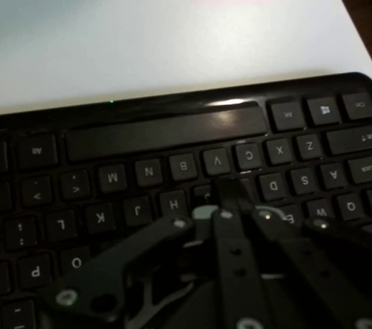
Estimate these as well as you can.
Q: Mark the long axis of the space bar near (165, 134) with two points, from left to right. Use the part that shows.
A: (66, 149) and (265, 118)
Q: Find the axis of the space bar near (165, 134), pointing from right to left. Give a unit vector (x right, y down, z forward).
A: (-0.96, 0.16, -0.23)
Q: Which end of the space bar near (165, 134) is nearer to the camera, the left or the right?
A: the left end
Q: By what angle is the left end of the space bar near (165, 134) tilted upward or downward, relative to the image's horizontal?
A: 9° downward
